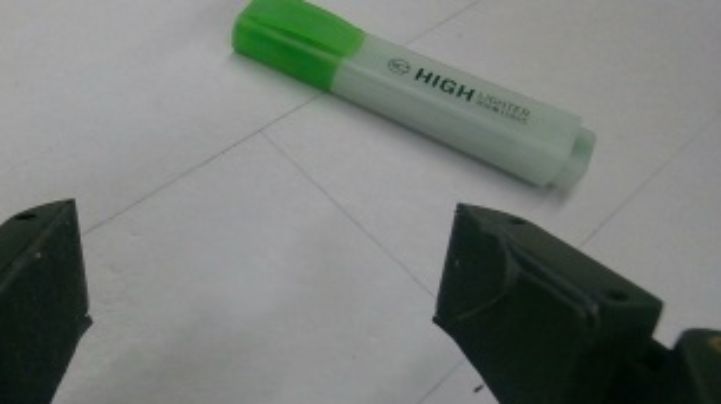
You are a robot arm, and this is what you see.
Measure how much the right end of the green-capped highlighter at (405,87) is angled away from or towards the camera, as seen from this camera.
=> towards the camera by 5°
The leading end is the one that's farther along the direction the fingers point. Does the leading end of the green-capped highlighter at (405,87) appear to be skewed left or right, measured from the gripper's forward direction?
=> left
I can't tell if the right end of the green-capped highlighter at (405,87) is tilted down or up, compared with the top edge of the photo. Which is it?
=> down
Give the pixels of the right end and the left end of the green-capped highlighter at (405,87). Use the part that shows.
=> (590,163) and (237,19)
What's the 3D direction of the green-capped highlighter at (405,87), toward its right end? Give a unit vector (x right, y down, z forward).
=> [0.90, 0.44, -0.06]
